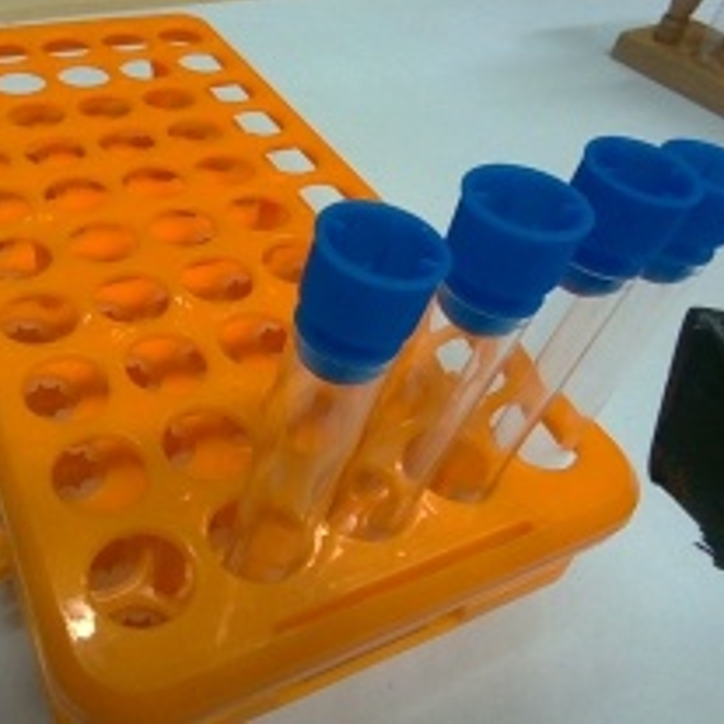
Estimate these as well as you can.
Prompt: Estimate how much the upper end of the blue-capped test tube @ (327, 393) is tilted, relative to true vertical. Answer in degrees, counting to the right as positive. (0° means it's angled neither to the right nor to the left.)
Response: 0

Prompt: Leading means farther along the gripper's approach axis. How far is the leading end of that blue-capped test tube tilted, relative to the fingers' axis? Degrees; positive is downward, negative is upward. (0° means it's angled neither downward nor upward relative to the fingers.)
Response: 60

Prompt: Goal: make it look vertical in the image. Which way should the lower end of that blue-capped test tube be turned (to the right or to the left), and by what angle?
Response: Turn it 17° right

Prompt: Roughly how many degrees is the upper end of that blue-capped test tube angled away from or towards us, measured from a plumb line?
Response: 5° towards

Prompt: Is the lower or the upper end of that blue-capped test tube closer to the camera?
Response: Upper

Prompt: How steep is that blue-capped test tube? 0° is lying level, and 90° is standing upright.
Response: 85°

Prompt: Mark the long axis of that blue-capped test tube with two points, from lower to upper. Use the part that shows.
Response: (268, 587) and (384, 205)

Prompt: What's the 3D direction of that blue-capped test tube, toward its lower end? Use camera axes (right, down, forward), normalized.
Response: x=-0.21, y=0.61, z=0.76

